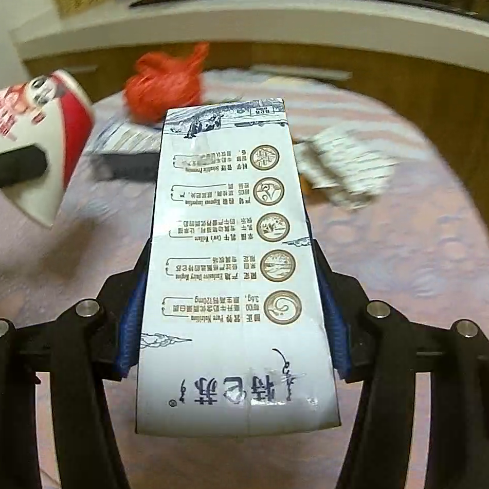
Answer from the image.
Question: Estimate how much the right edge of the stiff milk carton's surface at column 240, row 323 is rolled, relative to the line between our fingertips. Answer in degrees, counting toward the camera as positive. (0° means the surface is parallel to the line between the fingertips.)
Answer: 4

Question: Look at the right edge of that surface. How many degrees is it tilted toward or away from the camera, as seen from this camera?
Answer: 3 degrees toward

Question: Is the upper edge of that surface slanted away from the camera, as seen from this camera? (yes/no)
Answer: Yes

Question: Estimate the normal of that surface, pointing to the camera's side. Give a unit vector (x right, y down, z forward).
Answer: x=-0.05, y=-0.49, z=-0.87

